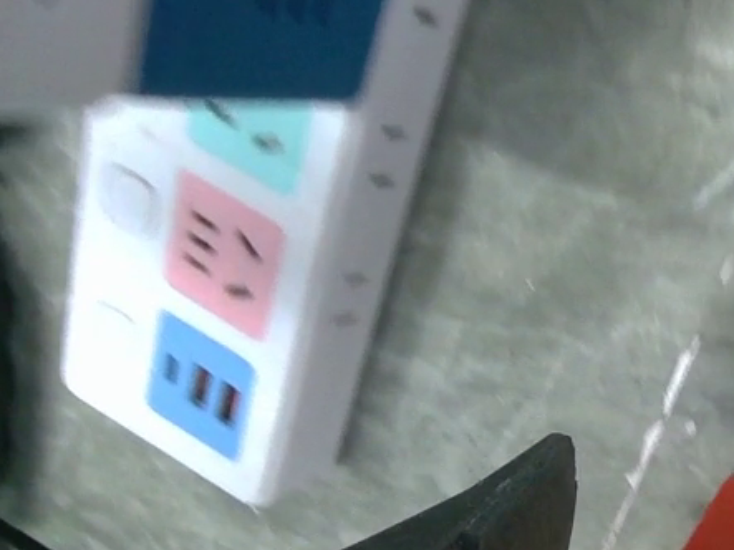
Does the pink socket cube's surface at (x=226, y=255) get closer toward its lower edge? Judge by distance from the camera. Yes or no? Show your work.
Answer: Normal (right, down, forward): x=-0.65, y=0.19, z=-0.74
Result: no
